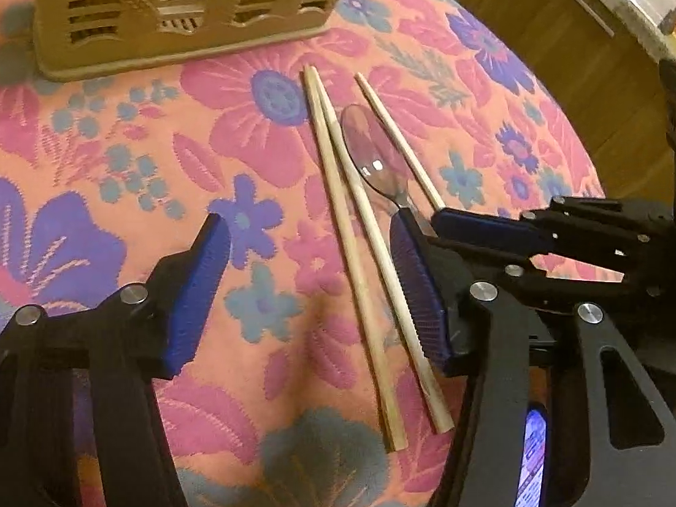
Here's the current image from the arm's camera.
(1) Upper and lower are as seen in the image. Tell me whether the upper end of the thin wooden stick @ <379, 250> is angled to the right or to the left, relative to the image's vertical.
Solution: To the left
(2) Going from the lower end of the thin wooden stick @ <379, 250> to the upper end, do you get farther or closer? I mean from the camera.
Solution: Farther
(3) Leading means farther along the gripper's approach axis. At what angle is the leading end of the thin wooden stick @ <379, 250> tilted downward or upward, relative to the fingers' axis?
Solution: 43° upward
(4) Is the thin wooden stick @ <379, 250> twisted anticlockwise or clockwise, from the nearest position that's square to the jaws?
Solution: Anticlockwise
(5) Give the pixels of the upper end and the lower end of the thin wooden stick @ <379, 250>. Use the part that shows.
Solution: <310, 66> and <444, 432>
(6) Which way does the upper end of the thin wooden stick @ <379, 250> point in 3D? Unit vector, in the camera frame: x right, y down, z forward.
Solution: (-0.31, -0.93, 0.18)
